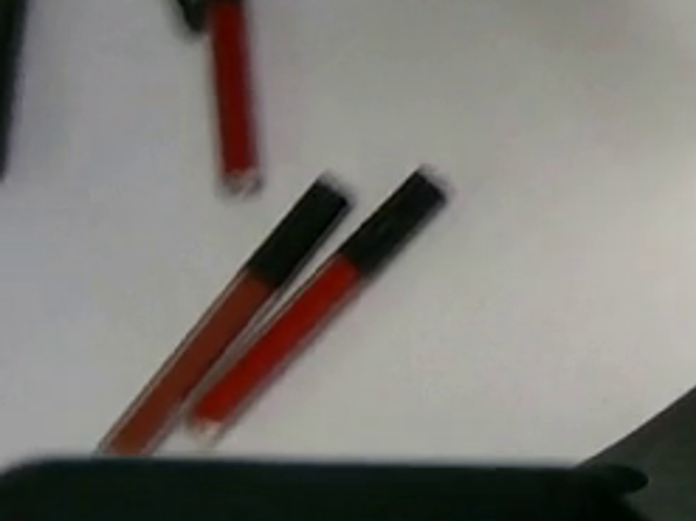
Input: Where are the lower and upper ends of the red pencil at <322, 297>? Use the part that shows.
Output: <193, 429> and <437, 180>
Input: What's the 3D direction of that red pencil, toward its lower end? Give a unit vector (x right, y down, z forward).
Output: [-0.66, 0.74, 0.13]
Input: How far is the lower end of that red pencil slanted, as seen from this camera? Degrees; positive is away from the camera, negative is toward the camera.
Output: 10
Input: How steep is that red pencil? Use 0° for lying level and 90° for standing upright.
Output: 2 degrees
